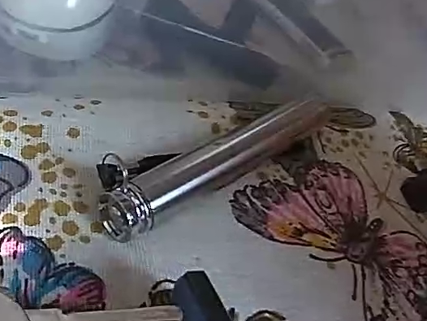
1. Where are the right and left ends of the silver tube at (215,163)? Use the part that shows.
(327,104) and (100,218)
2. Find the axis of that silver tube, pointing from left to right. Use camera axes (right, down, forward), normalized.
(0.66, -0.32, 0.68)
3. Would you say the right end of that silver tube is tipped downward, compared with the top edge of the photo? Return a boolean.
False
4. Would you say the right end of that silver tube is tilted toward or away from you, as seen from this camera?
Away from me.
